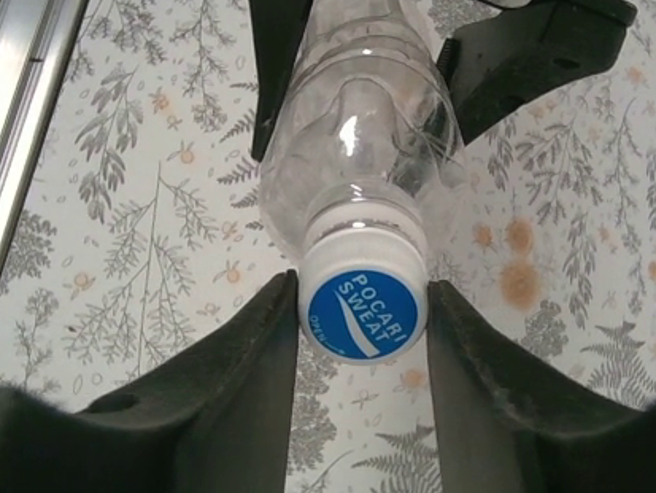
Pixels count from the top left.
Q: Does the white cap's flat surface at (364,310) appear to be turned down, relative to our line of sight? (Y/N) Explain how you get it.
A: Normal (right, down, forward): (-0.02, 0.46, -0.89)
Result: Y
